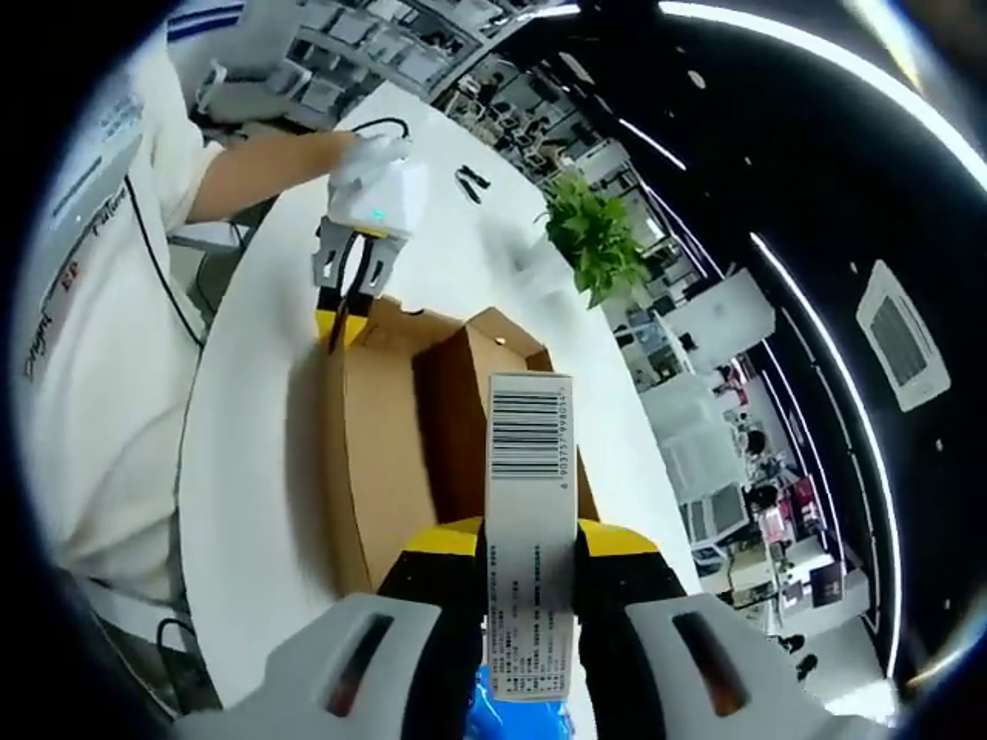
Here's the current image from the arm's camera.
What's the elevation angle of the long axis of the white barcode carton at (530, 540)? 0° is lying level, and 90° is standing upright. 16°
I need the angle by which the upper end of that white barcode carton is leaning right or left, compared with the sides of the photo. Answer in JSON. {"direction": "right", "degrees": 1}
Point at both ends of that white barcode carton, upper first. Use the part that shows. (530, 373) and (527, 701)
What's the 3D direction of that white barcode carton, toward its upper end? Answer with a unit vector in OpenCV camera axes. (0.03, -0.94, 0.34)
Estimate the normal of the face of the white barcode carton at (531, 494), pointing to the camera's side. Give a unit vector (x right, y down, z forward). (0.01, -0.36, -0.93)
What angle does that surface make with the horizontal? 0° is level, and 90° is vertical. 45°
